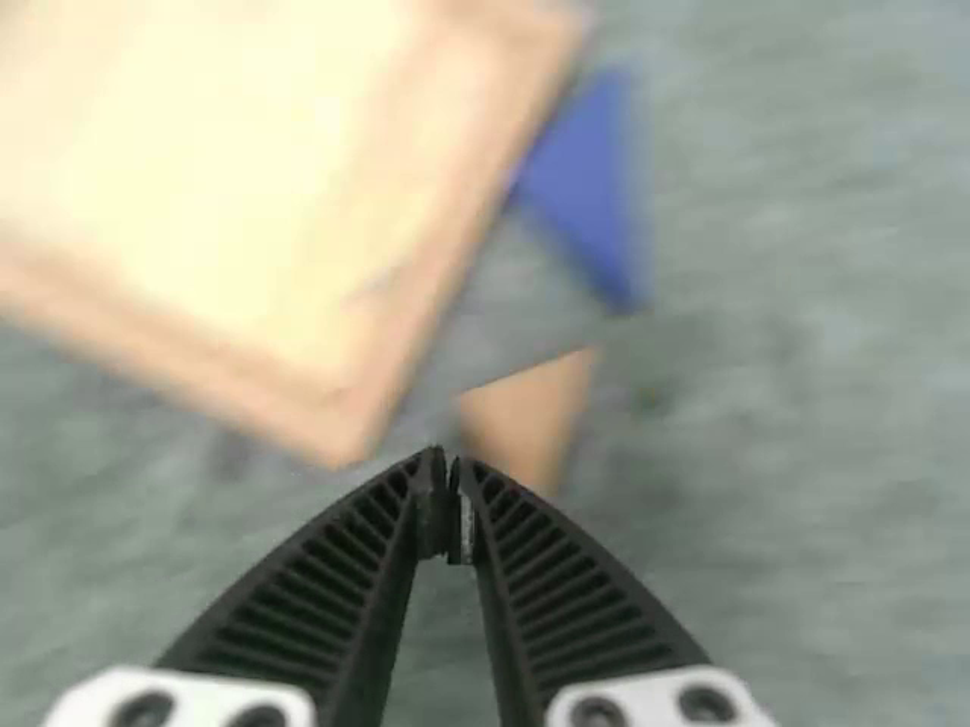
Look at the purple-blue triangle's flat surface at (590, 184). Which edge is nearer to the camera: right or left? the left edge
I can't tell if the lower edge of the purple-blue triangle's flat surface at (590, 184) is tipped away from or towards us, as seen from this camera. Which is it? towards us
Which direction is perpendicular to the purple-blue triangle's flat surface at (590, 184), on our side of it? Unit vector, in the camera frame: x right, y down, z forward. [0.31, -0.15, -0.94]
